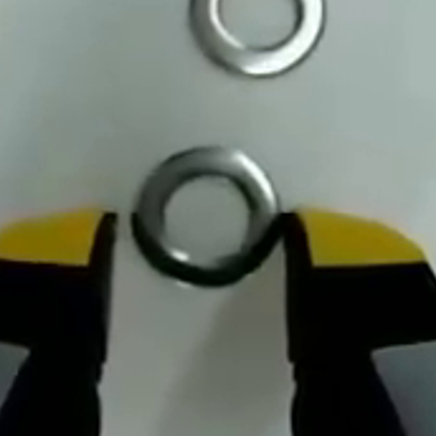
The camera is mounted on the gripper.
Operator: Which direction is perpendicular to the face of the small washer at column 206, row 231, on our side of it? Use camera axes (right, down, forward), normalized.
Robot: (0.04, 0.04, -1.00)
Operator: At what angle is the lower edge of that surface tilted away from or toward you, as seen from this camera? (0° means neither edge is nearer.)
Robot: away by 4 deg
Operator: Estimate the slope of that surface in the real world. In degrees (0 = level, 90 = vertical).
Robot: 1 deg
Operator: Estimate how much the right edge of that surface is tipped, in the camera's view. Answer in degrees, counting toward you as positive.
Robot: -1
